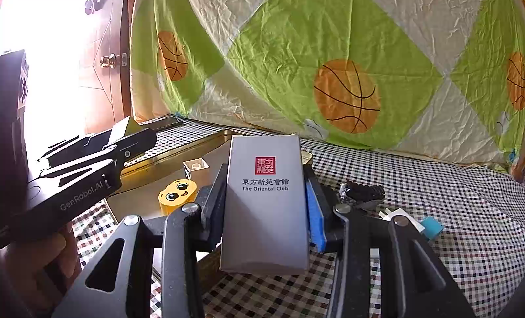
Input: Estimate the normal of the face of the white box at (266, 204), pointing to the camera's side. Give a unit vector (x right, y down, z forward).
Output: x=-0.05, y=-0.49, z=-0.87
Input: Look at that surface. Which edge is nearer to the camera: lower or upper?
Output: lower
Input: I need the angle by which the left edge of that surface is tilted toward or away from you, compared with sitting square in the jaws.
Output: away by 3 degrees
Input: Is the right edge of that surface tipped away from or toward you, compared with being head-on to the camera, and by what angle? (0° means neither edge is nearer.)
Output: toward by 2 degrees
